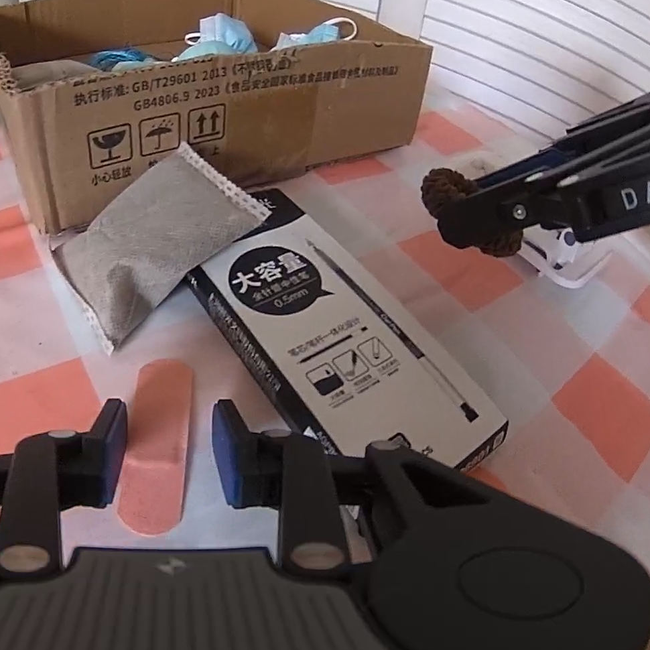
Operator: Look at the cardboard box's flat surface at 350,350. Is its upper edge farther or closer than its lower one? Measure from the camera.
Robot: Farther.
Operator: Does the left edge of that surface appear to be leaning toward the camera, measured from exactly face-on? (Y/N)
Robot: Y
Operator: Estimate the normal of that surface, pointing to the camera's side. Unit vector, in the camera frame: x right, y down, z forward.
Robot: x=0.19, y=-0.64, z=-0.75
